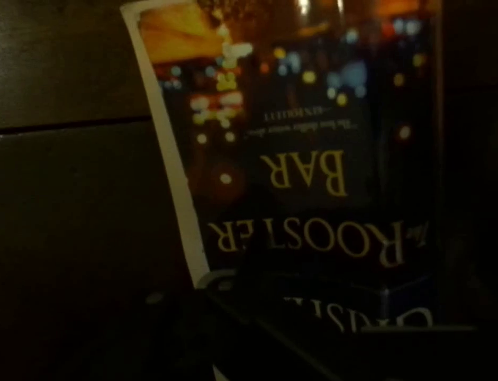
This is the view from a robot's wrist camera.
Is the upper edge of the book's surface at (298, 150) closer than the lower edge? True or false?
true
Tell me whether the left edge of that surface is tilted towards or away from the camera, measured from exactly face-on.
away
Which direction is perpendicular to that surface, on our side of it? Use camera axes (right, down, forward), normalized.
(-0.48, 0.33, -0.81)
